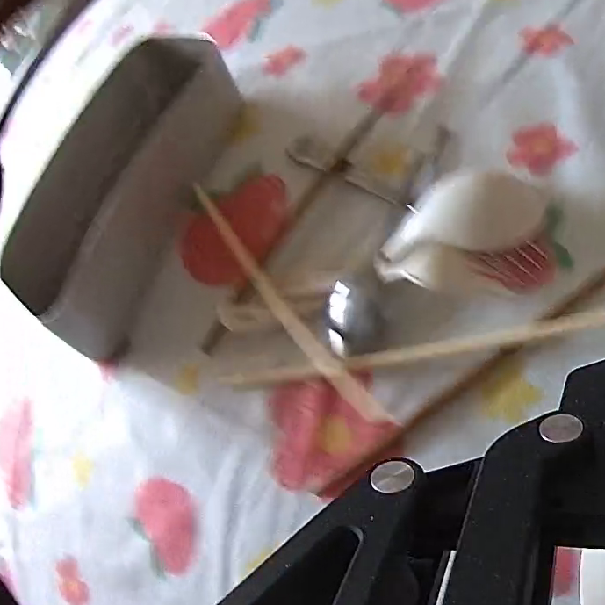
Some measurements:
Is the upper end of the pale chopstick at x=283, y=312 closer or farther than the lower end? farther
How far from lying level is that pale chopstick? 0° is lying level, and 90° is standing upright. 0 degrees
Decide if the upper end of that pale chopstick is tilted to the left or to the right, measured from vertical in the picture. to the left
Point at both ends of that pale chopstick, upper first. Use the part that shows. x=196, y=184 and x=386, y=427
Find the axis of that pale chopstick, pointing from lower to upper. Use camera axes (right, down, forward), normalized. [-0.53, -0.59, 0.61]
